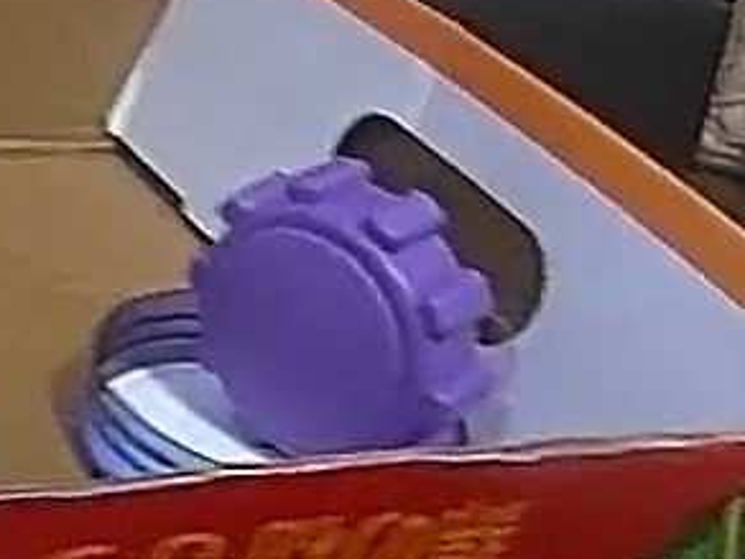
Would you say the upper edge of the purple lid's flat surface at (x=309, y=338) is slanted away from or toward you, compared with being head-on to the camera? Toward.
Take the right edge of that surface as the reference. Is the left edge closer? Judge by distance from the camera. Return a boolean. False
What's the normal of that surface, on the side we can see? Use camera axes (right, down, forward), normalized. (-0.54, 0.28, -0.80)
